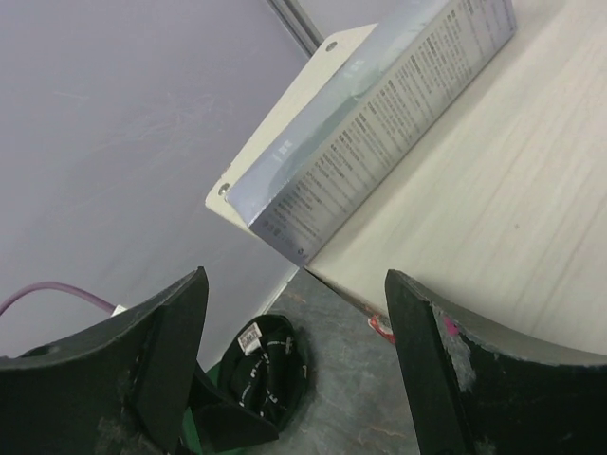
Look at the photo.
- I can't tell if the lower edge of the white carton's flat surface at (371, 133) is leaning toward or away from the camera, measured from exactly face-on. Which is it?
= Away from the camera
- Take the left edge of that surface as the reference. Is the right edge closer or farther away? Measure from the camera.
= Farther away
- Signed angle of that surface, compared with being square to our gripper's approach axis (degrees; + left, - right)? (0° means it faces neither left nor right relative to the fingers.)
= -28
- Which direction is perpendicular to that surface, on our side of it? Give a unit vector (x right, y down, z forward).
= (0.46, 0.44, -0.77)
